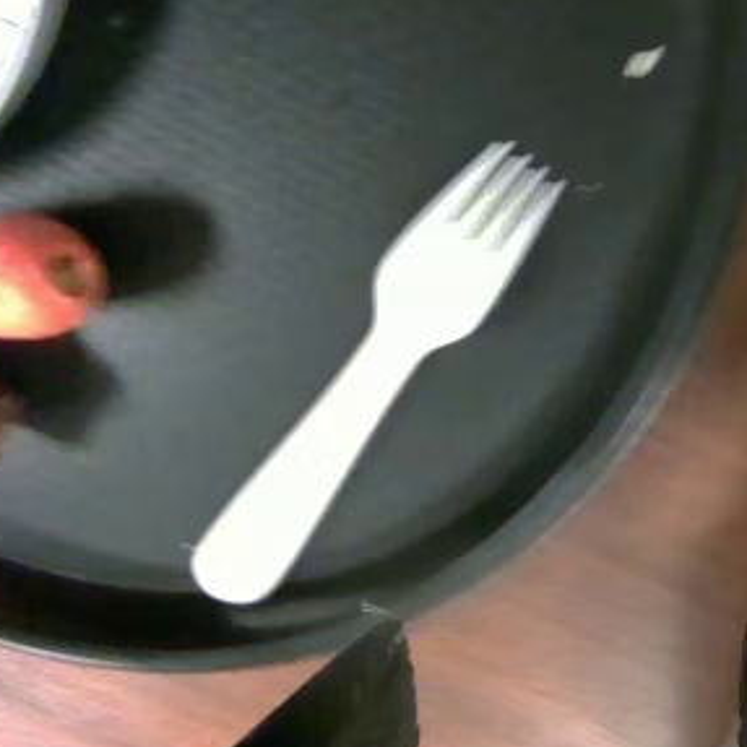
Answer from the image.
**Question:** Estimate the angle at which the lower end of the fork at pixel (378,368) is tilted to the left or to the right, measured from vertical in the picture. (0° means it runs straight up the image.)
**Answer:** 35 deg left

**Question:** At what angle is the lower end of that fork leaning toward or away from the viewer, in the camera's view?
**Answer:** 31 deg away

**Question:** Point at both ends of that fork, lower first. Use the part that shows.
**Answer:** (215,598) and (530,156)

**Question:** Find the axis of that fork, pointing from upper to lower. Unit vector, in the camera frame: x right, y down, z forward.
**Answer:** (-0.50, 0.72, 0.48)

